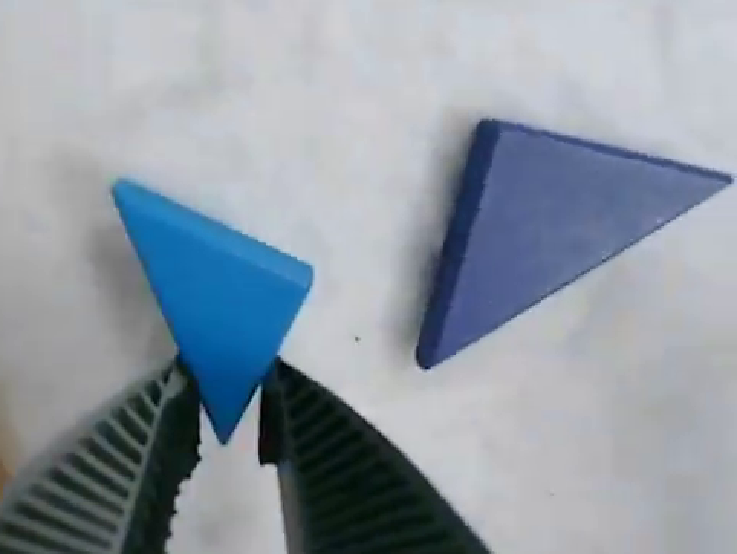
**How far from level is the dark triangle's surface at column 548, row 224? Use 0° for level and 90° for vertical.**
2°

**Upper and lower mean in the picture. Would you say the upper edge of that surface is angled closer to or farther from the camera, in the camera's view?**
Closer

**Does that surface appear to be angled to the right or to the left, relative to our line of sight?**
Right

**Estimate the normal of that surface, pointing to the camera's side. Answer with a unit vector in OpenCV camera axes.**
x=0.24, y=0.35, z=-0.90

